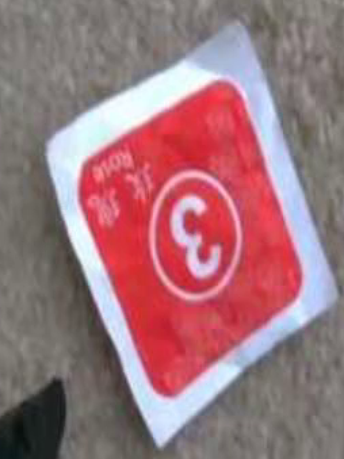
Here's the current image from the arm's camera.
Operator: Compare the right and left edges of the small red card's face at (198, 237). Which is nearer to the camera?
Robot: Left
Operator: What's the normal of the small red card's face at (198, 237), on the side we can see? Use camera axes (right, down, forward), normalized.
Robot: (0.31, -0.10, -0.94)
